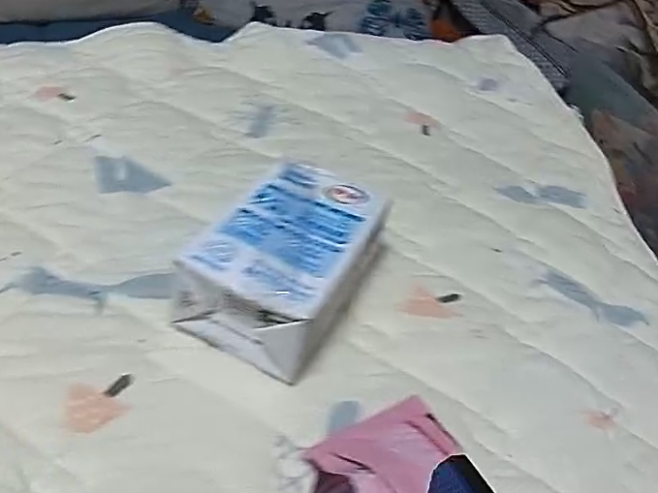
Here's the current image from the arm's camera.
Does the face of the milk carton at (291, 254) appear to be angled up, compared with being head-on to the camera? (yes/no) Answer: Yes
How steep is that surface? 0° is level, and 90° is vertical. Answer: 3 deg
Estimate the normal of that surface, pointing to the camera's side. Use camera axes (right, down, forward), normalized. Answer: (0.21, -0.76, -0.62)
